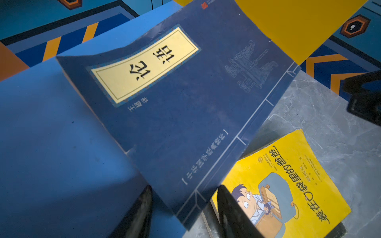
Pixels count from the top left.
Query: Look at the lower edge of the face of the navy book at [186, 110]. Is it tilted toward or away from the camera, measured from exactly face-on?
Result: Toward.
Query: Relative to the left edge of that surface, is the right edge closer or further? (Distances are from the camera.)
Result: Further.
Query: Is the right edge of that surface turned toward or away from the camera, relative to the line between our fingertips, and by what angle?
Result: 10° away.
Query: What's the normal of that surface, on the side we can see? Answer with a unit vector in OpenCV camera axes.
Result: [0.22, -0.37, -0.90]
